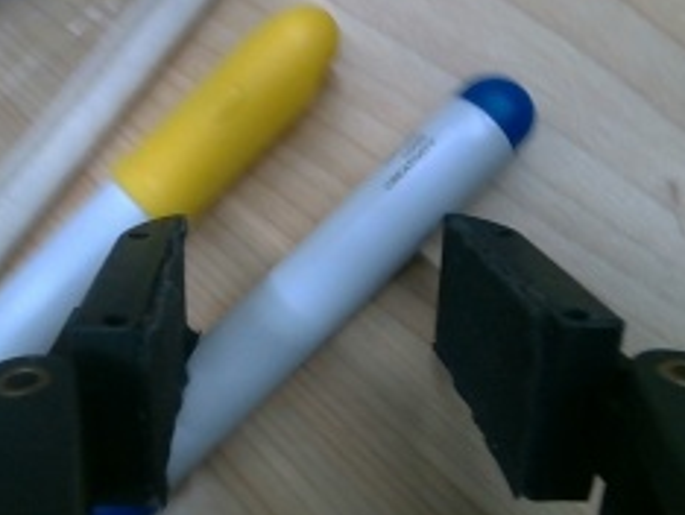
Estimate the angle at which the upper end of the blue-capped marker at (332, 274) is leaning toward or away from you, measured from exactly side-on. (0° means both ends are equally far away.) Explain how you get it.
Ends: upper (517, 84); lower (149, 461)
Axis, lower to upper (right, down, forward): [0.69, -0.71, 0.11]
Result: Away from me by 6°
